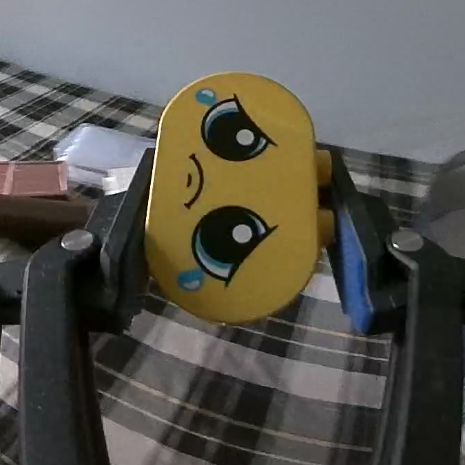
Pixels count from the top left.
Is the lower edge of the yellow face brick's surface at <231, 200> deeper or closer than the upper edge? closer
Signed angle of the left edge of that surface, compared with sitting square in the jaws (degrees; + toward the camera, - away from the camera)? 3
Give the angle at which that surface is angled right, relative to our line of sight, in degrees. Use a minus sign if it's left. 3
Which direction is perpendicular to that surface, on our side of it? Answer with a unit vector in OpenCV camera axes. (0.05, -0.22, -0.97)
